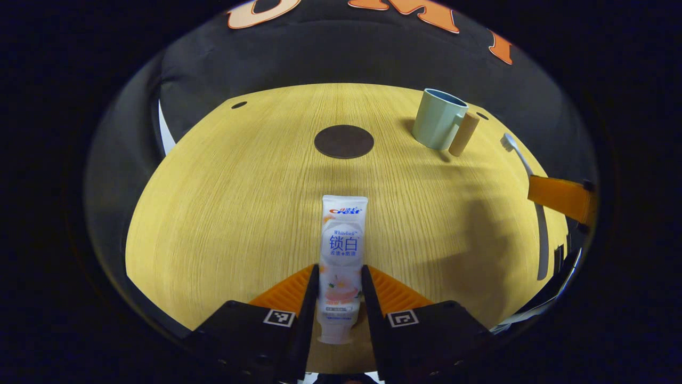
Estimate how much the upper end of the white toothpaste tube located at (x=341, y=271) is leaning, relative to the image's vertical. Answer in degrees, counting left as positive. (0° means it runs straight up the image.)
-6
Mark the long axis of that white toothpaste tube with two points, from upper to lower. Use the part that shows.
(x=348, y=196) and (x=333, y=343)
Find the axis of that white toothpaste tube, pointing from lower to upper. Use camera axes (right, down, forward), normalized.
[0.08, -0.95, 0.29]
